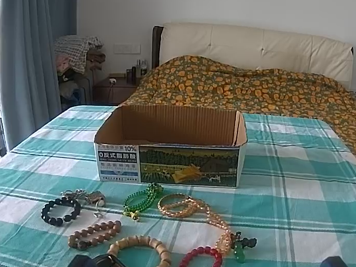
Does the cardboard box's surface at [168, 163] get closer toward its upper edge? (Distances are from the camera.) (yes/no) Yes
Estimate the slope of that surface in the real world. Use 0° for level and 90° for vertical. 89 deg
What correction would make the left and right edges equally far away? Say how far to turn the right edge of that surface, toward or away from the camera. Turn it 8 deg away from the camera
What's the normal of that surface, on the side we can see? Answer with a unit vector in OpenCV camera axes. (-0.10, 0.39, -0.92)
